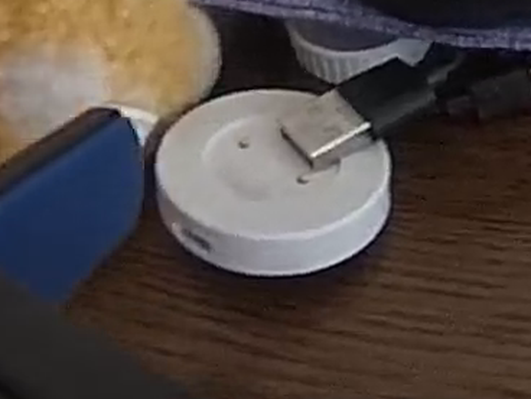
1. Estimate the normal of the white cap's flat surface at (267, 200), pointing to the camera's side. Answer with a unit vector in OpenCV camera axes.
(-0.04, -0.69, -0.73)
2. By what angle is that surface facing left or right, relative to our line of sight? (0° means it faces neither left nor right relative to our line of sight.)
3° left.
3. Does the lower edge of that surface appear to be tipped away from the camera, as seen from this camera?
No.
